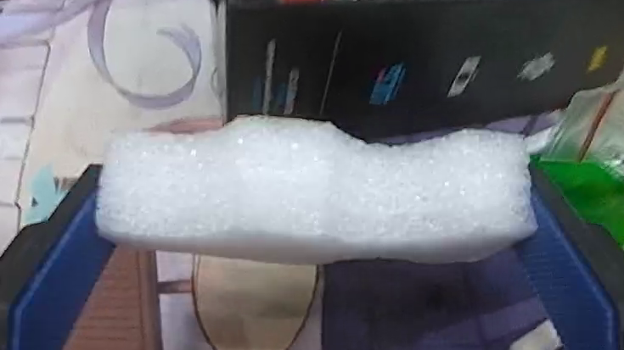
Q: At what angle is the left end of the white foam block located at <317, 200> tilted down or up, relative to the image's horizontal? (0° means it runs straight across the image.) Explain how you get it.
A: Ends: left <100, 177>; right <535, 201>
Result: Up by 3°.
